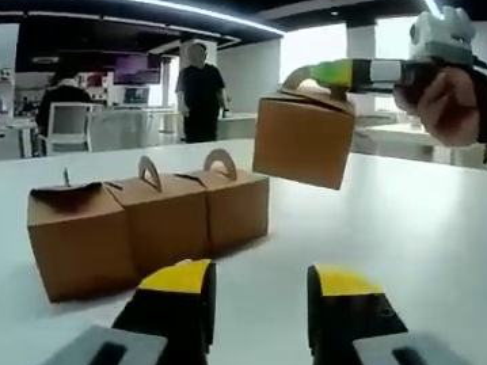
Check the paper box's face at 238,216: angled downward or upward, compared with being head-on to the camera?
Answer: down
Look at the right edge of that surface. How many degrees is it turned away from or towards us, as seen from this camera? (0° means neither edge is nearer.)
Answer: 41° away
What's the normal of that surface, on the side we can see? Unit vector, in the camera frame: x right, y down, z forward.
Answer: (0.64, 0.23, -0.73)
